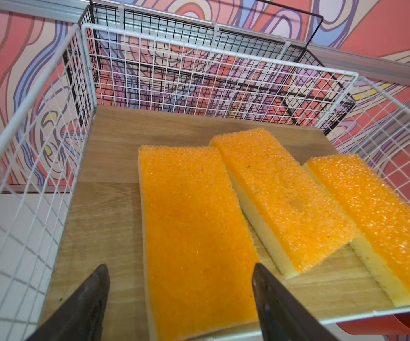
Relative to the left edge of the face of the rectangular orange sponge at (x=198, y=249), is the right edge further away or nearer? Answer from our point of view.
Further away.
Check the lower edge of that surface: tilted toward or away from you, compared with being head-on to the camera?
Toward.
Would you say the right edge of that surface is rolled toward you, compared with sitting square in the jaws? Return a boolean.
False
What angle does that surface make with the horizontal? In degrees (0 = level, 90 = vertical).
4°.
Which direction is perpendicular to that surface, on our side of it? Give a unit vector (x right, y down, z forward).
[0.25, -0.60, -0.76]
